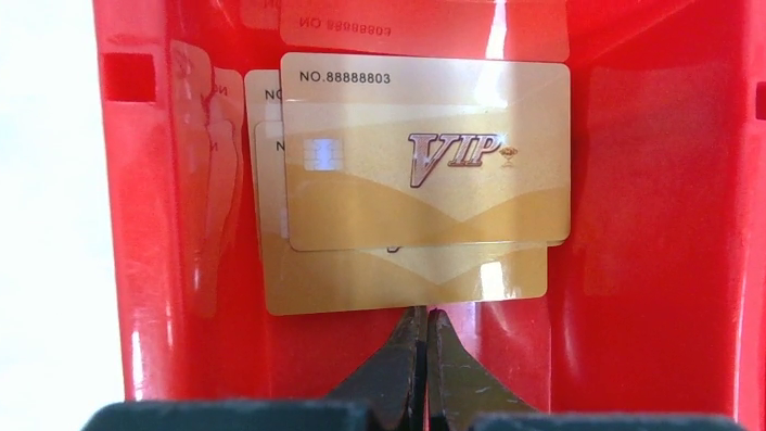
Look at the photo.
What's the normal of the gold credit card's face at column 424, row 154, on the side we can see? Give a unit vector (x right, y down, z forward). [0.17, 0.03, -0.99]
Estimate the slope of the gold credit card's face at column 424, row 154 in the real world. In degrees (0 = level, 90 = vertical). 6 degrees
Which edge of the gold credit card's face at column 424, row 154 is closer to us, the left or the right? The left edge
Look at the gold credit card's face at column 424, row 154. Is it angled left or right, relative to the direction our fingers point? Right
